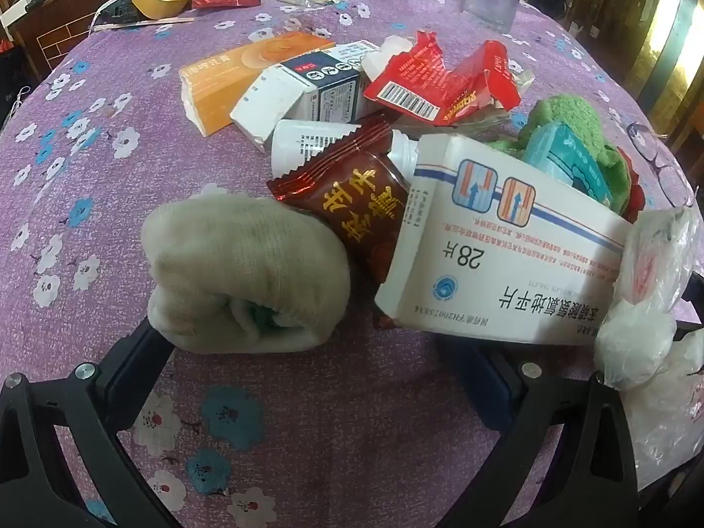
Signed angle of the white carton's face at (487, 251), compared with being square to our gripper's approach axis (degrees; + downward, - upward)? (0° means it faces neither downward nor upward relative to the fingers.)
-7
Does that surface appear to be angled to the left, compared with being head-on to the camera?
Nope
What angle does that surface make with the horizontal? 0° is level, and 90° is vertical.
40 degrees
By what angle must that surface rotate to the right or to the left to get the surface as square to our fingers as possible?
Turn it 4 degrees to the right
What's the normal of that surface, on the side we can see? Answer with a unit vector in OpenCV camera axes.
x=0.08, y=0.29, z=-0.96
